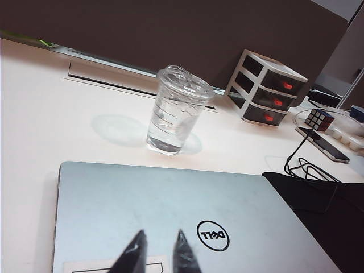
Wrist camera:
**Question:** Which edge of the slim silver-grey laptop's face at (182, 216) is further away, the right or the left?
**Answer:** Right

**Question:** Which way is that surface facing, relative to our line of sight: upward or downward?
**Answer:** Up

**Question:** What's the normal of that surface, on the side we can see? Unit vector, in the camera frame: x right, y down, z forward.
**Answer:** (0.35, -0.82, -0.46)

